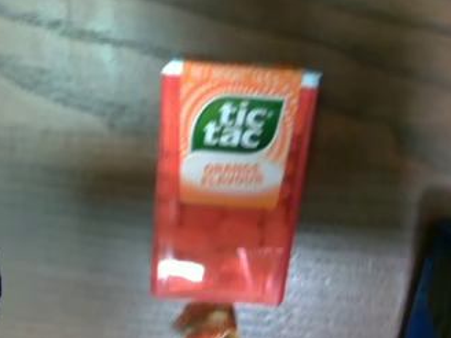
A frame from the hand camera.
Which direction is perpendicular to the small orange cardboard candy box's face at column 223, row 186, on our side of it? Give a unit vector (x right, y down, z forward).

[0.04, 0.36, -0.93]

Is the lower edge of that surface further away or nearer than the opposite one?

Further away.

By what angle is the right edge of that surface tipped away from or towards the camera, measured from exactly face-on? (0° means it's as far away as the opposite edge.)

2° away from the camera.

